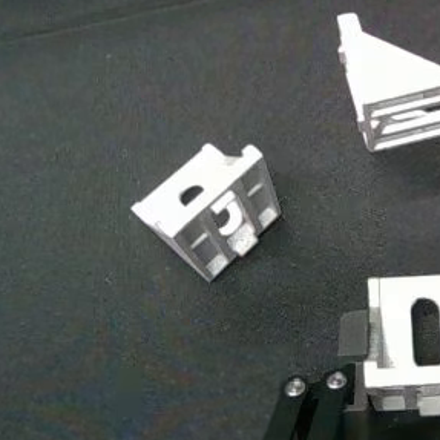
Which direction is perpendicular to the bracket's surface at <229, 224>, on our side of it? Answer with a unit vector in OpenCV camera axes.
(0.60, 0.63, -0.49)
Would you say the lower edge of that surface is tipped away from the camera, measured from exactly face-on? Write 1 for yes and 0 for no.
1
